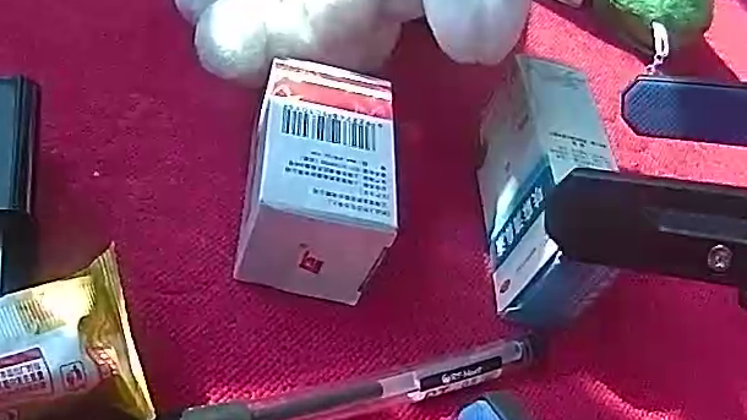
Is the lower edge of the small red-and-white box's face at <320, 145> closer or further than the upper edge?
Closer

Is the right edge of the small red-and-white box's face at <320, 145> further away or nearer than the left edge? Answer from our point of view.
Further away

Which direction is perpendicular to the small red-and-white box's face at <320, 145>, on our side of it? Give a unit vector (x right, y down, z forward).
(0.31, -0.57, -0.76)

